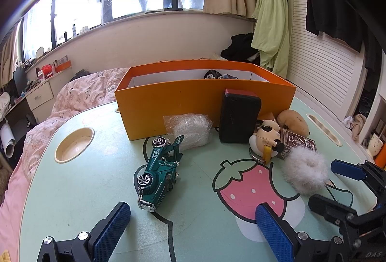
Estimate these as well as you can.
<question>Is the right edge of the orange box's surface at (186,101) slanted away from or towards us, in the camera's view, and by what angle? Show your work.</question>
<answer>Normal (right, down, forward): [0.25, 0.62, -0.75]
Result: 14° away from us</answer>
